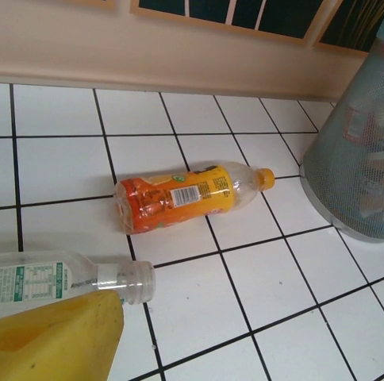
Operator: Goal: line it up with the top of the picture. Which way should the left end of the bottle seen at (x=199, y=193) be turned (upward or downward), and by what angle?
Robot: Turn it 14° upward
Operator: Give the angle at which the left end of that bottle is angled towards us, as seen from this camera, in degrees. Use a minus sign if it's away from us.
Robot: 28
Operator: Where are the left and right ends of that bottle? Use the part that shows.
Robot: (x=119, y=212) and (x=273, y=175)
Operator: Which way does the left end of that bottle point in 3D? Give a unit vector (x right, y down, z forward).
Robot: (-0.88, 0.21, -0.43)
